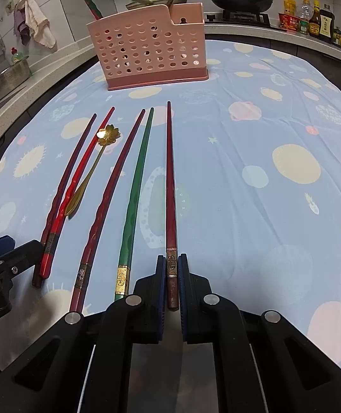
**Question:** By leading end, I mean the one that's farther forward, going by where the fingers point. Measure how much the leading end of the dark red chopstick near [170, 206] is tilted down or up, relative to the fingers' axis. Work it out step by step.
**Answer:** Ends: upper [168, 101]; lower [173, 311]
Axis, lower to upper (right, down, forward): [-0.02, -0.83, 0.56]
Fingers: [0.01, -0.22, 0.98]
Result: up by 43°

